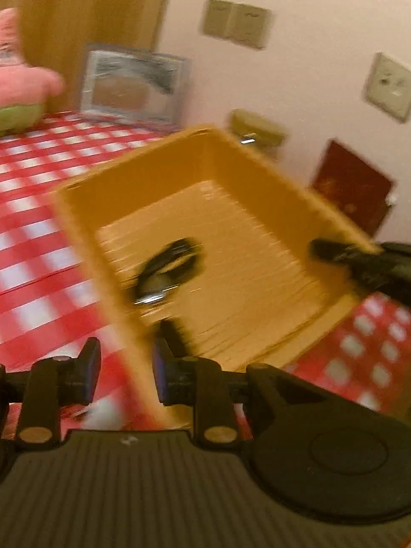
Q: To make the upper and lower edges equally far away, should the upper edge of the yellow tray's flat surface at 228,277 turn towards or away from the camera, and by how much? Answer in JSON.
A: {"turn": "towards", "degrees": 34}
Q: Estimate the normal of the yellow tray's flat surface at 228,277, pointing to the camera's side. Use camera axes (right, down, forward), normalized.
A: x=0.01, y=-0.56, z=-0.83
